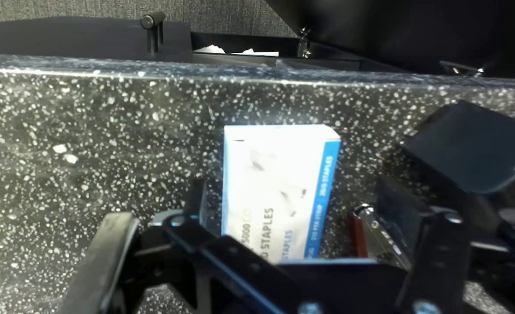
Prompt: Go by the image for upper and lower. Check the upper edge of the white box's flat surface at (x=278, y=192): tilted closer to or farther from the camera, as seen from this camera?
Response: Closer

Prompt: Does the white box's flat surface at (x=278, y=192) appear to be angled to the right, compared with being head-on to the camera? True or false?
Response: True

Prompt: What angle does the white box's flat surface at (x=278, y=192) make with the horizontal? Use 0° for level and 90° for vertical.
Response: 1°

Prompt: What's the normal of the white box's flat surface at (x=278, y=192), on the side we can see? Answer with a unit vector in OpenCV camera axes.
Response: (0.18, 0.42, -0.89)

